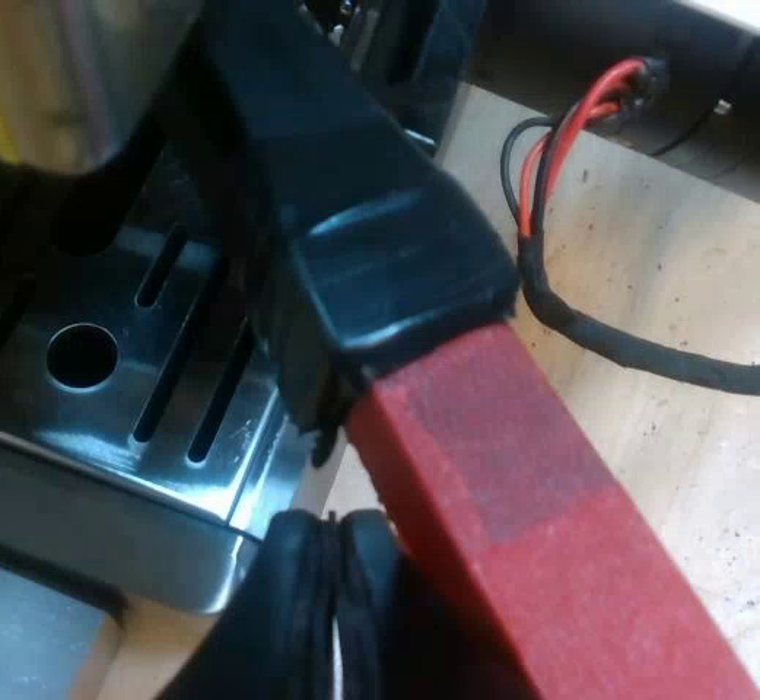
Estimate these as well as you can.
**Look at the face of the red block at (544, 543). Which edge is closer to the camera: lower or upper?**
The lower edge

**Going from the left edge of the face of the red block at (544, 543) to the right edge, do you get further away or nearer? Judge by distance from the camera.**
Further away

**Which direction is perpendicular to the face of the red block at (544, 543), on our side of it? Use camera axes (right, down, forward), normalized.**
[0.15, -0.42, -0.90]

